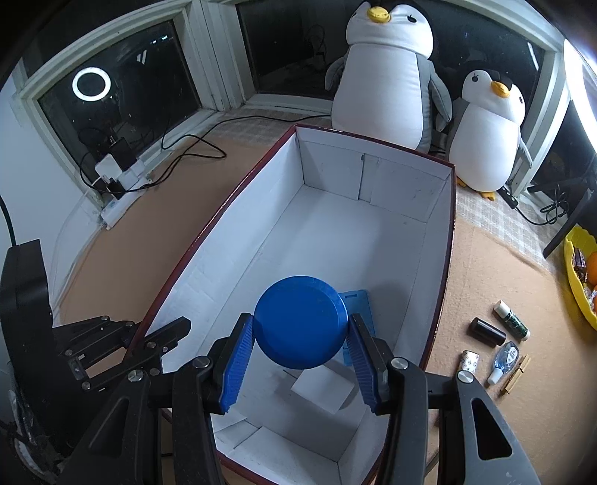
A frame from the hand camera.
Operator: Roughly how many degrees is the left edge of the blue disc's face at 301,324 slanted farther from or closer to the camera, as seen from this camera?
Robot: Farther by 4 degrees.
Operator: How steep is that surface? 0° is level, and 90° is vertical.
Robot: 19 degrees.
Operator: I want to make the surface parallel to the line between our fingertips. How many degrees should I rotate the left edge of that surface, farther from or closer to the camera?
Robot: Turn it closer to the camera by 5 degrees.
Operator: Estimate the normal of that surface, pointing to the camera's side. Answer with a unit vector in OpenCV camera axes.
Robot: (-0.08, -0.25, -0.97)
